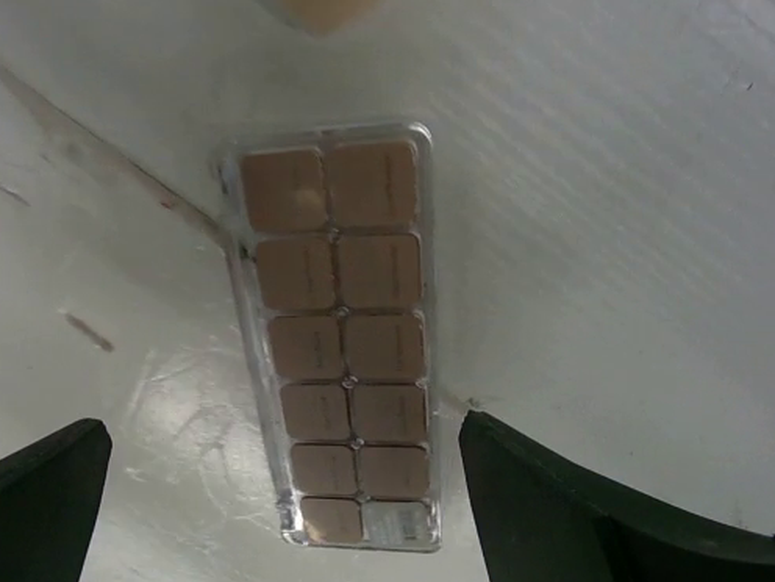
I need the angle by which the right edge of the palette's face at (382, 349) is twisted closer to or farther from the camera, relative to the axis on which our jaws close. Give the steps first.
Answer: Normal (right, down, forward): (-0.09, 0.41, -0.91)
Line between the fingertips: (0.99, -0.01, 0.13)
Result: Closer by 12°.
